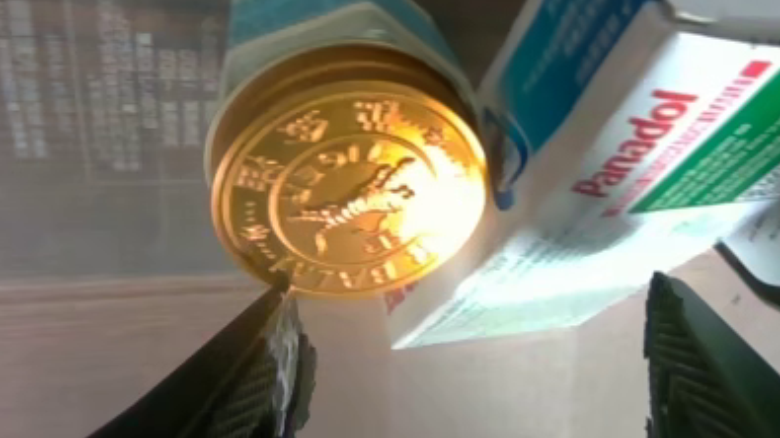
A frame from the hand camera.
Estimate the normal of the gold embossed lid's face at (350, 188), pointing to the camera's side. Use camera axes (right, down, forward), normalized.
x=0.12, y=0.60, z=-0.79
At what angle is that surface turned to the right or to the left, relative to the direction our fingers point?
to the right by 12 degrees
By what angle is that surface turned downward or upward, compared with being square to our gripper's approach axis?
downward by 1 degree
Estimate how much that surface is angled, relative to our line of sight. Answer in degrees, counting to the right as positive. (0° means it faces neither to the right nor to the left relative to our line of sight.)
5
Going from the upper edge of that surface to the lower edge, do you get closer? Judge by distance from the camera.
no
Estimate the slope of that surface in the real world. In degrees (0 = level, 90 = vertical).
5 degrees
